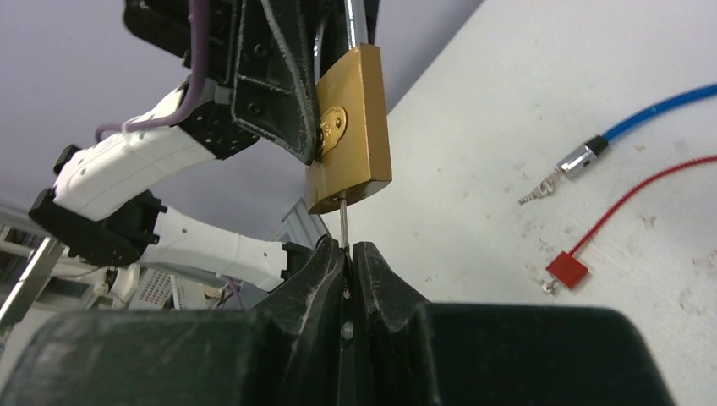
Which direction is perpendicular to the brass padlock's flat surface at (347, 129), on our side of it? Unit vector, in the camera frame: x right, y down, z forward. x=-0.83, y=-0.05, z=-0.56
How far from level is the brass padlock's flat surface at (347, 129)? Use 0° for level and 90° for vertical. 23 deg.
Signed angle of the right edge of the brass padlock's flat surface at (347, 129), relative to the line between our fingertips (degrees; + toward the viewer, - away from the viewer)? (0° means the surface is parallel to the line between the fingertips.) 57
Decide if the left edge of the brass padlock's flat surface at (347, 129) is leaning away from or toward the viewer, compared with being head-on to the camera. Away.
